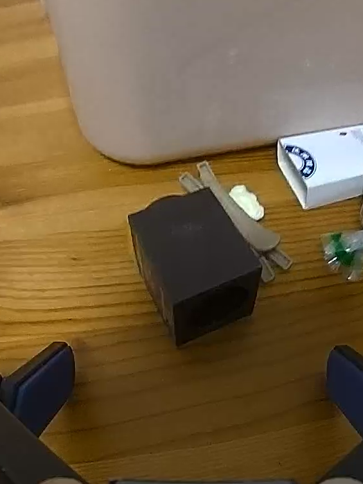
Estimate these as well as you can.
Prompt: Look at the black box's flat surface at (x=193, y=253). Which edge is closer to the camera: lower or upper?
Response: The lower edge

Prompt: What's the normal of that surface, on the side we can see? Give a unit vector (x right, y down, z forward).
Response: (-0.05, -0.57, -0.82)

